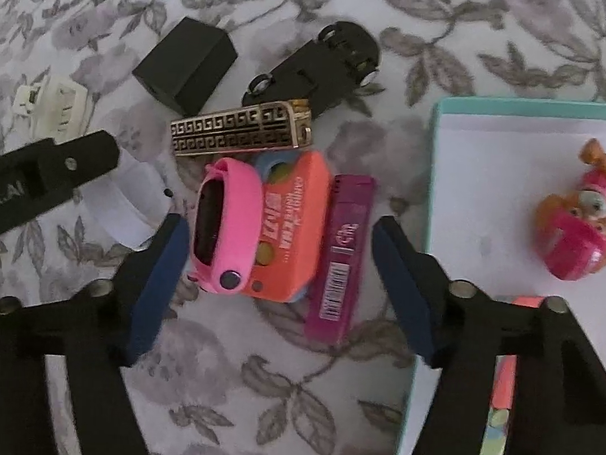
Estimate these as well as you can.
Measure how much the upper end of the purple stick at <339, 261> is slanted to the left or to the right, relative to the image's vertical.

10° right.

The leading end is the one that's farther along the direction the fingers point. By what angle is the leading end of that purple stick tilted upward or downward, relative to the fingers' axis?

55° up.

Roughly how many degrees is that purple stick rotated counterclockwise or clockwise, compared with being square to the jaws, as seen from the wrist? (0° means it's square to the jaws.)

14° CW.

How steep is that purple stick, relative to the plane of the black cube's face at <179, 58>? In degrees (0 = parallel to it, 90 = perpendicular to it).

5°.

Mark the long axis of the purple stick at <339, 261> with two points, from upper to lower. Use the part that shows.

<353, 174> and <322, 347>

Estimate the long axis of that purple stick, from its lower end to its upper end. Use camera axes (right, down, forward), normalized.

[0.18, -0.98, 0.08]

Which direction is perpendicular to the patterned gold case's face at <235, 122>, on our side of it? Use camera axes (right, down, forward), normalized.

[-0.51, 0.35, -0.79]

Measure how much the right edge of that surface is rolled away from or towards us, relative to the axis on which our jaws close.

35° towards.

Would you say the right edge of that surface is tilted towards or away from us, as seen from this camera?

Towards.

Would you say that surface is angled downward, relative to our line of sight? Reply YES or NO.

YES

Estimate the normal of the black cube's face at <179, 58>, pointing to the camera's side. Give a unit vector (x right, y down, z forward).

[-0.10, -0.19, -0.98]

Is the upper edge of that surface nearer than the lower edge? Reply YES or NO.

NO

